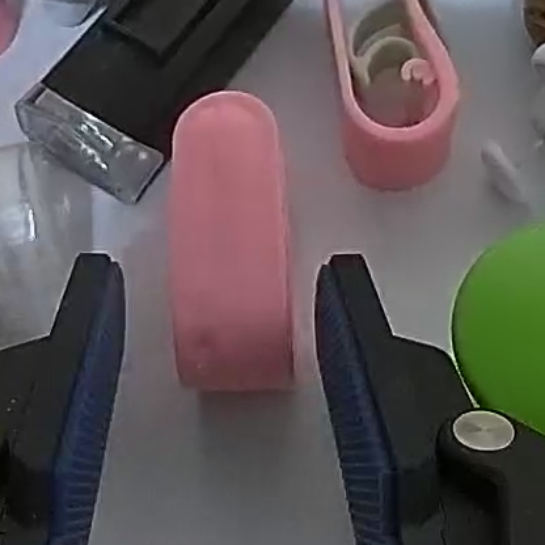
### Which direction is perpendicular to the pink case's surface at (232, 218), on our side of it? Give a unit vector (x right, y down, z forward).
x=-0.09, y=-0.26, z=-0.96

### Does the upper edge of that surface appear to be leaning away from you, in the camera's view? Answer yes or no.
yes

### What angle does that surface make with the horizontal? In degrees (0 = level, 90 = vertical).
9°

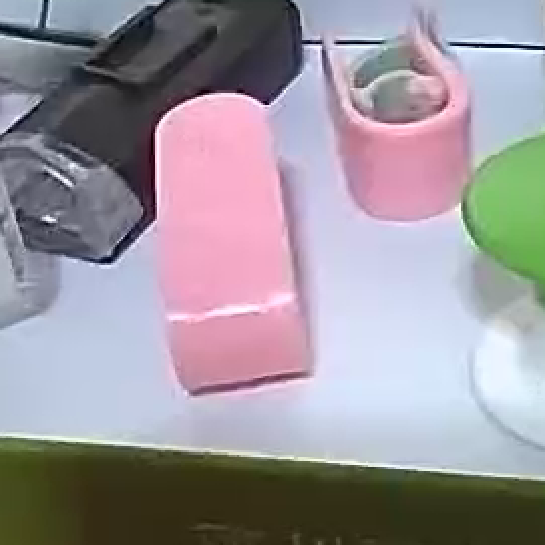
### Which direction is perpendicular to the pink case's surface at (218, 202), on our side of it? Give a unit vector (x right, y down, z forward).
x=-0.15, y=-0.67, z=-0.72

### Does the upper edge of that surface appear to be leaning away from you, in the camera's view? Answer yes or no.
yes

